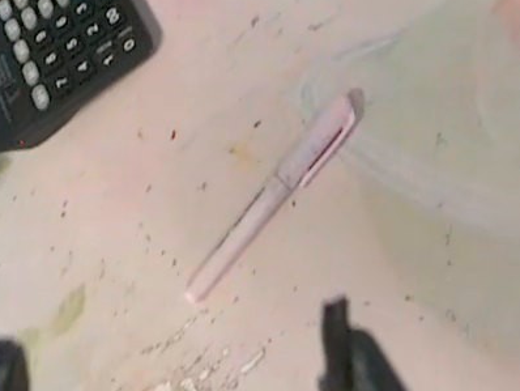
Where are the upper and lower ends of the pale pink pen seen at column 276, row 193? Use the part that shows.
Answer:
column 362, row 93 and column 186, row 299
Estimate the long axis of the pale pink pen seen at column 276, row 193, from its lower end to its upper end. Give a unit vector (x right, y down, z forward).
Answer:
x=0.69, y=-0.72, z=-0.01
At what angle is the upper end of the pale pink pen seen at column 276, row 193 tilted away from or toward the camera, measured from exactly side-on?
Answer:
0°
